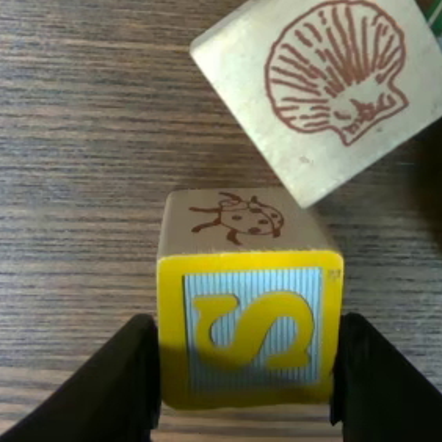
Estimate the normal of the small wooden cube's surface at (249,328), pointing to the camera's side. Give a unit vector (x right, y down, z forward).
[0.02, 0.39, -0.92]
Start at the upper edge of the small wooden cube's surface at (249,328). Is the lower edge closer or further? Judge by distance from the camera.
further
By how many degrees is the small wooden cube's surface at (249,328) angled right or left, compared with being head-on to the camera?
5 degrees right
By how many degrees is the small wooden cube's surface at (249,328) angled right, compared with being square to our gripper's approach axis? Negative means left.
5
